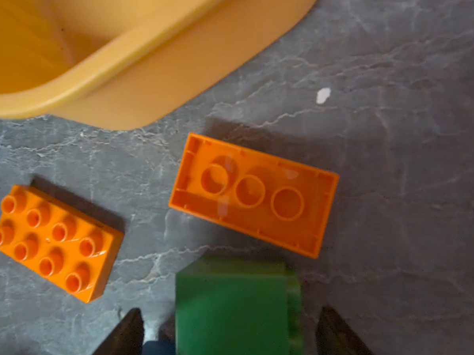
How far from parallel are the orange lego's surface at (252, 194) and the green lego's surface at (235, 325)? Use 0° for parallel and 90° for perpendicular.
2°
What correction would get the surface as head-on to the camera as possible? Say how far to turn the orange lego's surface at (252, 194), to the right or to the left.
turn it right by 7°
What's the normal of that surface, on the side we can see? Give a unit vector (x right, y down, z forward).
[-0.19, -0.07, -0.98]
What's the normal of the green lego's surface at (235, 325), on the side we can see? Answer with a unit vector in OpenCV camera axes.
[-0.16, -0.10, -0.98]
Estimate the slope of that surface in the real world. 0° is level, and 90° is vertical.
1°
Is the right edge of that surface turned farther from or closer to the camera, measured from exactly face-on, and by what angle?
closer by 10°
